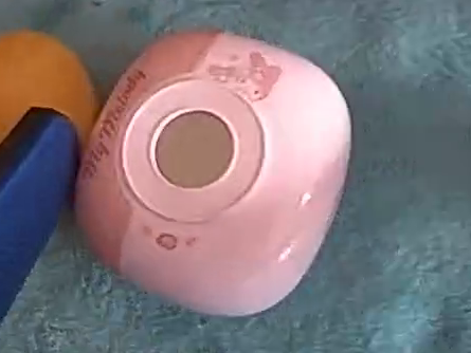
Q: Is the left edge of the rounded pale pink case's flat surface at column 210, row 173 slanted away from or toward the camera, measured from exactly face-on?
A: away from the camera
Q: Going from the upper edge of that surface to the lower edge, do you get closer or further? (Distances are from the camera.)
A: closer
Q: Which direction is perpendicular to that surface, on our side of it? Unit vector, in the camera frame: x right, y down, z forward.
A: (-0.24, -0.27, -0.93)
